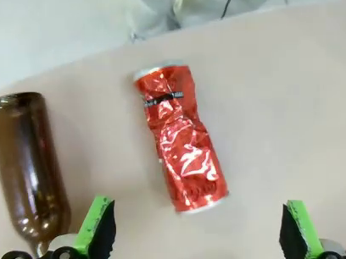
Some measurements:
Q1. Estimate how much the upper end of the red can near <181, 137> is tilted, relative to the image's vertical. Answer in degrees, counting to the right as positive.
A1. -17

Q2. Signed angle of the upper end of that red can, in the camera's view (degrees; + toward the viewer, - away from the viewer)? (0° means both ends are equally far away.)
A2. 2

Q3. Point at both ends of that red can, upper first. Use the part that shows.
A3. <159, 66> and <202, 208>

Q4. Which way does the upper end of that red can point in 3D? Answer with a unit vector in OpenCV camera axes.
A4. [-0.29, -0.96, 0.00]

